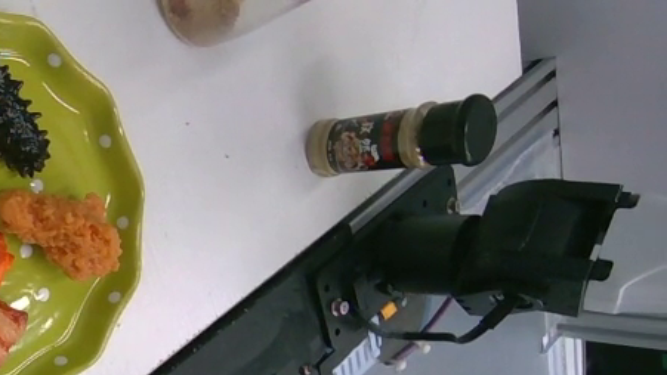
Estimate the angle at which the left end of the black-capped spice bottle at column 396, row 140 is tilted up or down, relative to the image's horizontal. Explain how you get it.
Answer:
Ends: left column 306, row 149; right column 496, row 129
Result: down by 6°
